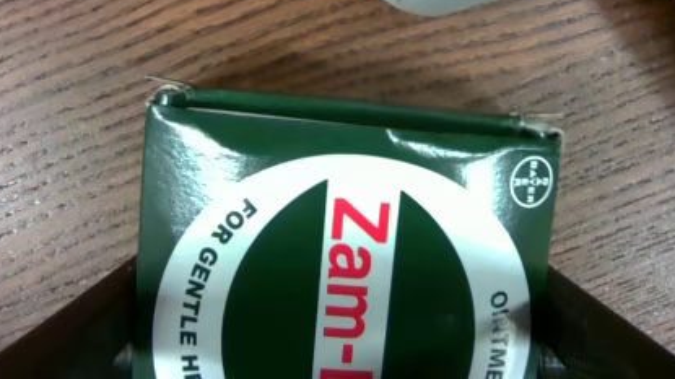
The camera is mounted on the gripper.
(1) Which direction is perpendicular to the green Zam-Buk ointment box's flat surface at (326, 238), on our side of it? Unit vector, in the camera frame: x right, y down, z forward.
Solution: (0.02, 0.22, -0.97)
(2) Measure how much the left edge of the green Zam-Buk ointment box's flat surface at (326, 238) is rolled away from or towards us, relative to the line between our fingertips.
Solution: towards us by 2 degrees
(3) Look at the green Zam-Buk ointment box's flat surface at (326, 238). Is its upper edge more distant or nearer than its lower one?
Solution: nearer
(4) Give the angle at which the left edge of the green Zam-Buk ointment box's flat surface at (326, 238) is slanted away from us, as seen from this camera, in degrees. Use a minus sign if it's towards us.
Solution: 0
